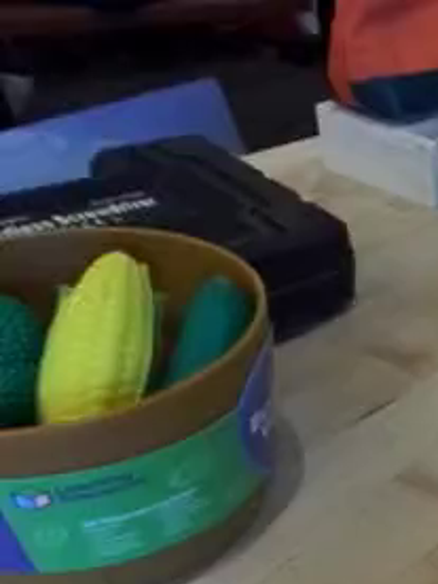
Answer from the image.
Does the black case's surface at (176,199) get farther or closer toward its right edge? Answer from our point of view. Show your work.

Normal (right, down, forward): (-0.17, -0.85, -0.50)
Result: Closer.

